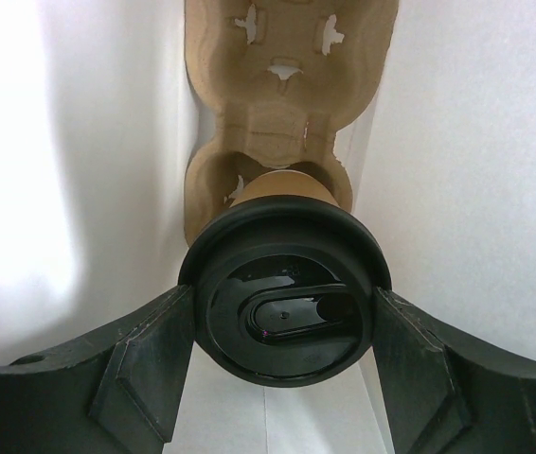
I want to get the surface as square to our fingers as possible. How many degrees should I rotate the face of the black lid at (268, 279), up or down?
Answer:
turn it down by 29°
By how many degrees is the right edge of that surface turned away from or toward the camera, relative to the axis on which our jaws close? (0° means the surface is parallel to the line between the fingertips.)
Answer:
toward by 2°
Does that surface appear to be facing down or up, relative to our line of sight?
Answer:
down
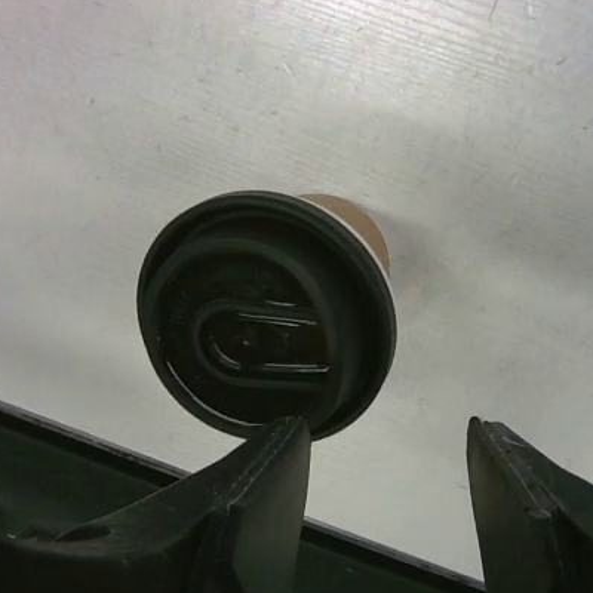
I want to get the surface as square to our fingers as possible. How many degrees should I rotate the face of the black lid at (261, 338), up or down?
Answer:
turn it down by 25°
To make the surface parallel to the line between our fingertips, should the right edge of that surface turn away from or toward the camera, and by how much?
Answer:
turn it away from the camera by 13°
